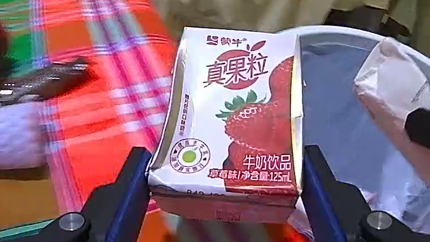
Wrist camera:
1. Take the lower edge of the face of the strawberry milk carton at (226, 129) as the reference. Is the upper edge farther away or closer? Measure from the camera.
Farther away
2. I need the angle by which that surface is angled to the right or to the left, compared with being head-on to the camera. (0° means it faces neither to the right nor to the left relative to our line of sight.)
Left by 3°
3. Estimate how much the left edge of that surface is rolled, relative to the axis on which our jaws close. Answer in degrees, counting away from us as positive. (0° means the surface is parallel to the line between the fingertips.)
3
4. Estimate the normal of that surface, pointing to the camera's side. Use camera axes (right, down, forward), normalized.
x=-0.07, y=-0.50, z=-0.86
